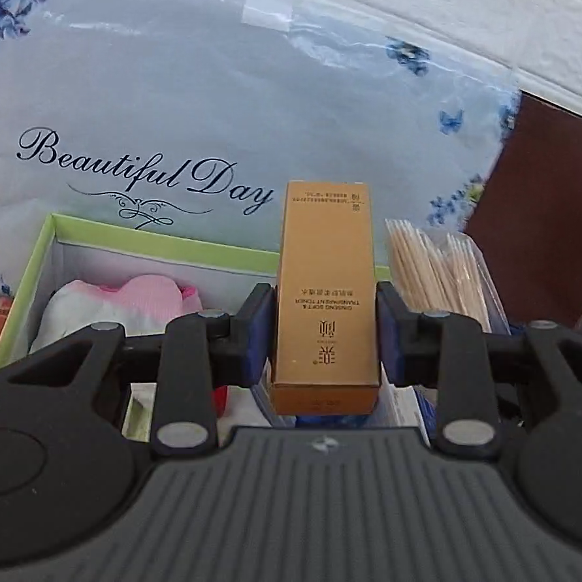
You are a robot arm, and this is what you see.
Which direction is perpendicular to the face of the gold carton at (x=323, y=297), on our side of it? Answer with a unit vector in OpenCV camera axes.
x=-0.04, y=-0.46, z=-0.89
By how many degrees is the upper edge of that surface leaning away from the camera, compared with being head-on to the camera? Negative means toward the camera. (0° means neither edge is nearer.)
27
